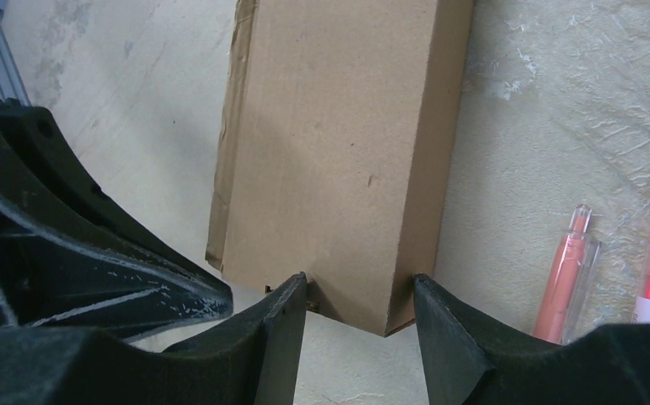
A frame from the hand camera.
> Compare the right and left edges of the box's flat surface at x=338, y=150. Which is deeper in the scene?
the left edge
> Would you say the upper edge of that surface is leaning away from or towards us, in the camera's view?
away
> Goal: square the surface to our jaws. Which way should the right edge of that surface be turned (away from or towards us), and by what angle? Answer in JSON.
{"turn": "away", "degrees": 27}
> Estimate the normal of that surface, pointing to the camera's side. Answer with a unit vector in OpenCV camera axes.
[-0.55, -0.07, -0.83]
